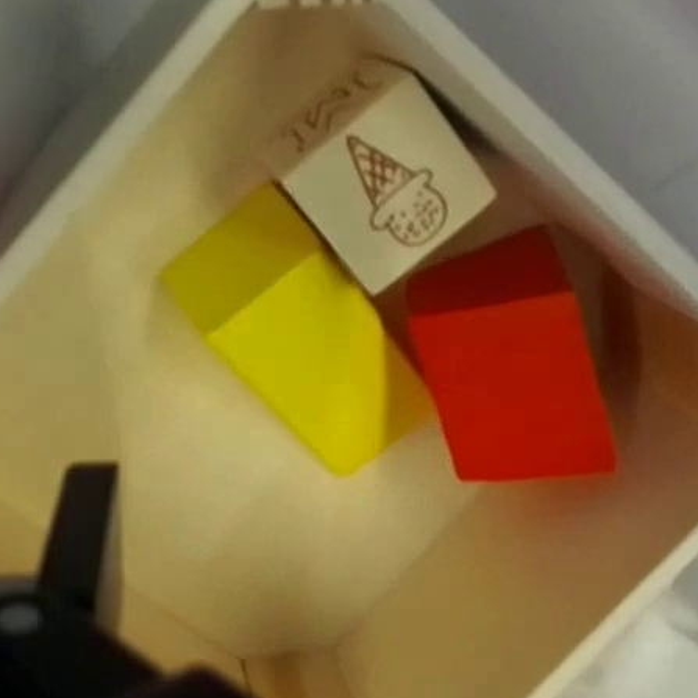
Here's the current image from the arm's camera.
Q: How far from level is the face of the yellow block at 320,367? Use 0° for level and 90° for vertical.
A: 6 degrees.
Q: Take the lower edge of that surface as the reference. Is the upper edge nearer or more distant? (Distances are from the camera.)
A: Nearer.
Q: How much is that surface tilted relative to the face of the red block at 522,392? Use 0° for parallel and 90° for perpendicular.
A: 16 degrees.
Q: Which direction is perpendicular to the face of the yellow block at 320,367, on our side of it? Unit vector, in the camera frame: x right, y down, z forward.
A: [0.29, 0.40, -0.87]
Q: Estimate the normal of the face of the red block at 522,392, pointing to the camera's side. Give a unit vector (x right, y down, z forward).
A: [0.01, 0.44, -0.90]
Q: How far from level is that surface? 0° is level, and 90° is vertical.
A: 16 degrees.
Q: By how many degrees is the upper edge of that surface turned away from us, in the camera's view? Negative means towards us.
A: -29
